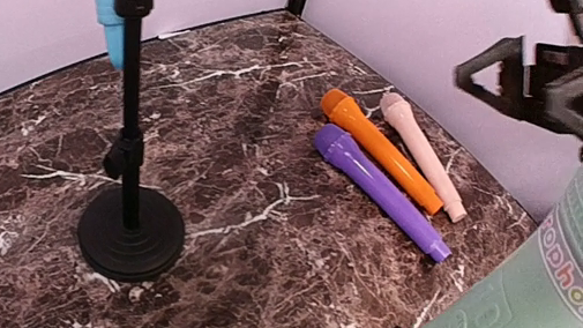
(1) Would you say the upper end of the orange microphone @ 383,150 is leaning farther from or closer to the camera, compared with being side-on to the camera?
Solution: Farther from the camera.
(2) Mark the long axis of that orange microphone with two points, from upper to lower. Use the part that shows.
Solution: 326,94 and 437,211
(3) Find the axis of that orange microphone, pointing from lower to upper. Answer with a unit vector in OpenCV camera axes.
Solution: [-0.65, -0.70, 0.28]
